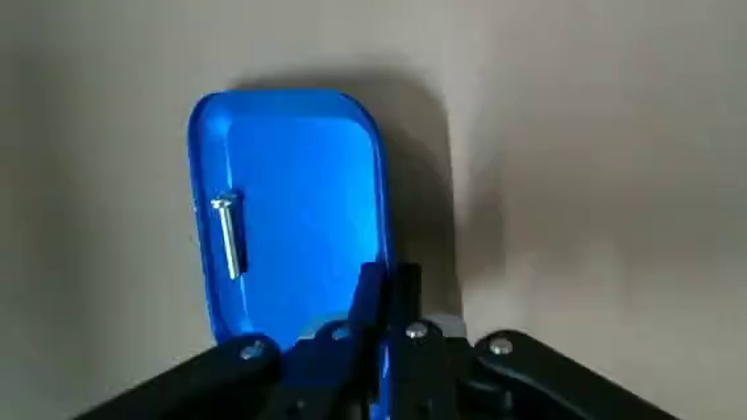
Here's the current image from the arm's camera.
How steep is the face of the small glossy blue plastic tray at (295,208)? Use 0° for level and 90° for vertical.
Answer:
4°
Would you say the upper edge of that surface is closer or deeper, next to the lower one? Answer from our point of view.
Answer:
Closer
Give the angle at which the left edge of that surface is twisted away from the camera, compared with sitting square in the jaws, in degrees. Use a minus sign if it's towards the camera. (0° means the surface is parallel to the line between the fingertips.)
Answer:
18
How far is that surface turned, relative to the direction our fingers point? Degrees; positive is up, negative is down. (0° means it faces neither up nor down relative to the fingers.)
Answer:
-3
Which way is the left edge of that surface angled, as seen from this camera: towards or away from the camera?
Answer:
Away
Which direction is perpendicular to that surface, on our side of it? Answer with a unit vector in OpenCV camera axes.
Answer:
(-0.40, 0.34, -0.85)
